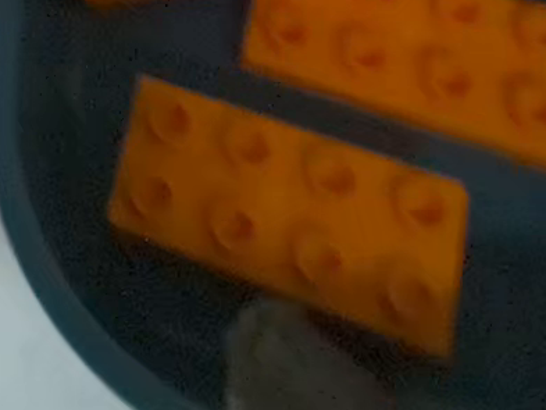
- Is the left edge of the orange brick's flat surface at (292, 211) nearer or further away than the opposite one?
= nearer
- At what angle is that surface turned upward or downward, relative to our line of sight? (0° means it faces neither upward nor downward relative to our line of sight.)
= up by 11°
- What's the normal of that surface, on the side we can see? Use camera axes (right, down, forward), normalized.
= x=0.17, y=-0.19, z=-0.97
